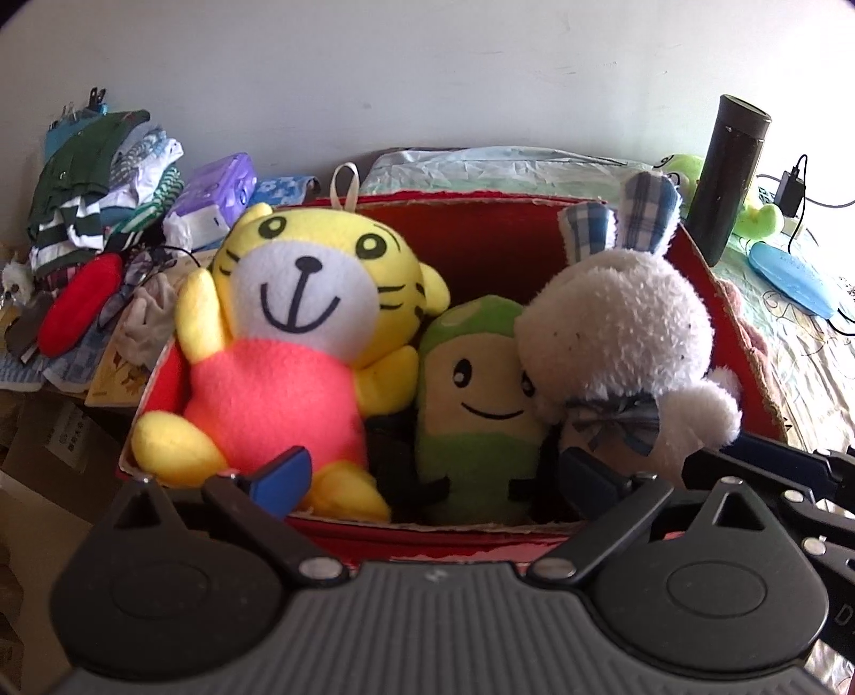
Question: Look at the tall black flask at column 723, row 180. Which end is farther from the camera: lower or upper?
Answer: the lower end

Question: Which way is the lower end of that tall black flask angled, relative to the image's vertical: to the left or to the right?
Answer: to the left

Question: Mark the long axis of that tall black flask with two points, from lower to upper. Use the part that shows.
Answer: column 699, row 261 and column 740, row 99

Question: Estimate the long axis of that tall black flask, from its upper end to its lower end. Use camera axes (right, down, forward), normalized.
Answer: [0.13, 0.66, 0.74]

